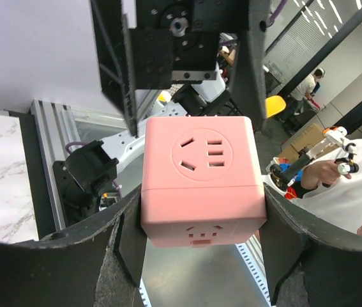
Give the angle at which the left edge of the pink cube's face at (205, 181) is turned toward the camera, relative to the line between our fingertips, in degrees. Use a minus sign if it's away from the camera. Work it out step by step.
Normal (right, down, forward): x=-0.02, y=-0.50, z=-0.87
Line between the fingertips: x=0.99, y=-0.01, z=-0.11
Result: 4
